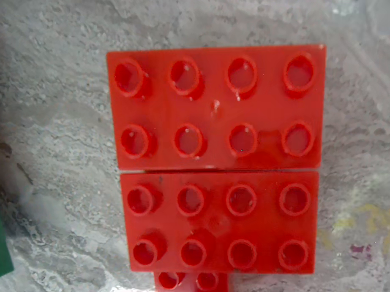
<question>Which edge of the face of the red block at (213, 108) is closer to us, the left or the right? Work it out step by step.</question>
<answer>Normal (right, down, forward): x=-0.21, y=-0.07, z=-0.98
Result: right</answer>
